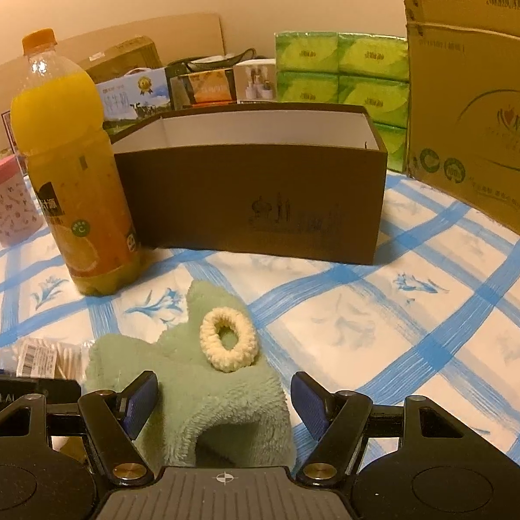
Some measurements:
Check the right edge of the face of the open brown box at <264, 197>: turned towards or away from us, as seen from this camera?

towards us

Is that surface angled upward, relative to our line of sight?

no

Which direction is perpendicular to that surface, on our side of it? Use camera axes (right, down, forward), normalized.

(-0.21, 0.61, -0.76)

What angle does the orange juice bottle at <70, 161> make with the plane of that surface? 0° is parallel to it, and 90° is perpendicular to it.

8°

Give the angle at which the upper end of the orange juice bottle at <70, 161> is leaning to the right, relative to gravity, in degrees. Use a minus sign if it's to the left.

3

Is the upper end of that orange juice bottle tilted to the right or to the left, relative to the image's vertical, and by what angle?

to the left by 15°

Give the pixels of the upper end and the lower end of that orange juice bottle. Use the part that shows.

<42, 29> and <114, 293>

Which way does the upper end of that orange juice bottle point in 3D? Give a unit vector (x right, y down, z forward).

(-0.08, -0.87, -0.49)

